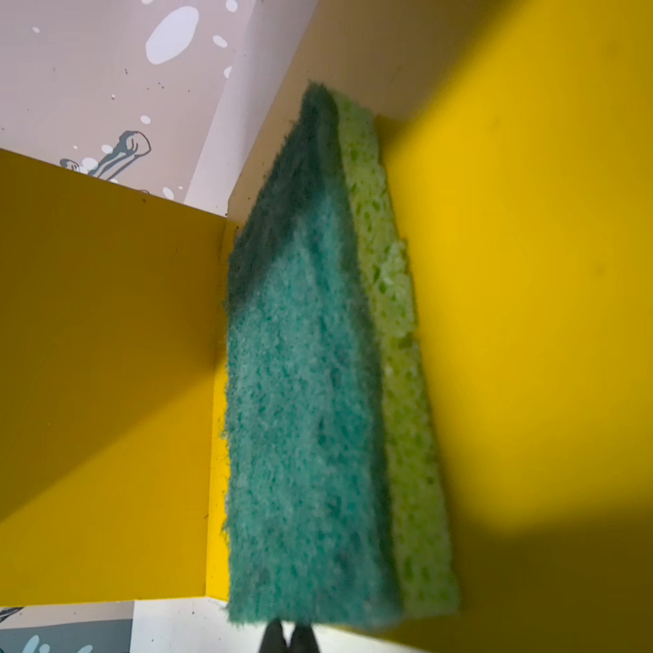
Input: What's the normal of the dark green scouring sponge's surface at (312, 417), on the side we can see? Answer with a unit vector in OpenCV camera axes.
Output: (-0.84, -0.18, -0.51)
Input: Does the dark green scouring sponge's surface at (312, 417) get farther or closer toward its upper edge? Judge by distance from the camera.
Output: farther
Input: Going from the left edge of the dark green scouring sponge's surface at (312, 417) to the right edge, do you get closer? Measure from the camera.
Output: yes
